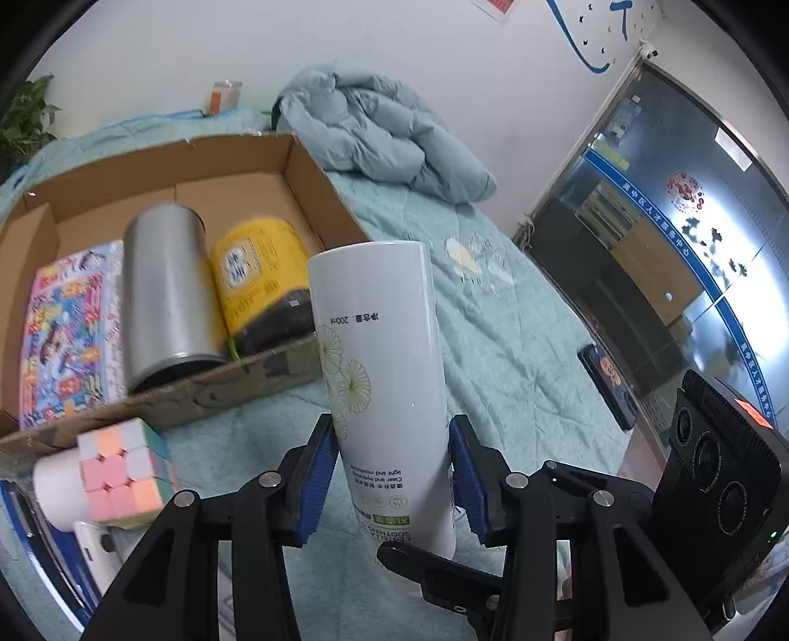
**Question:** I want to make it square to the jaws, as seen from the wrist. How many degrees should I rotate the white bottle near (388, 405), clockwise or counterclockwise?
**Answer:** turn it CW by 8 deg

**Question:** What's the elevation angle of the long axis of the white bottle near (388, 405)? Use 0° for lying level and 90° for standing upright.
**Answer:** 34 deg

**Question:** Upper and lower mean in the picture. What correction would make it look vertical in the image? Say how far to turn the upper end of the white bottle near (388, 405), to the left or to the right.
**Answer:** turn it right by 8 deg

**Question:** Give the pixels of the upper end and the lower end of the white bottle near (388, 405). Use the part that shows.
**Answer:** (365, 243) and (413, 564)

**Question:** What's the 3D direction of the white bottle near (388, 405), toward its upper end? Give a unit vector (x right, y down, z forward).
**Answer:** (-0.13, -0.99, -0.02)

